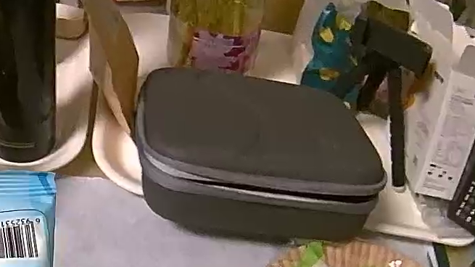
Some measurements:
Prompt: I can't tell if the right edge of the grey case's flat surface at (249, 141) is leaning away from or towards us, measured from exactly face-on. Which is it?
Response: Away from us

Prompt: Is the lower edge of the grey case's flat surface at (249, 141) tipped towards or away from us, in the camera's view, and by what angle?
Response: 54 degrees towards us

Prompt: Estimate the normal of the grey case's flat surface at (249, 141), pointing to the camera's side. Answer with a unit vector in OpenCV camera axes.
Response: [0.17, -0.80, -0.57]

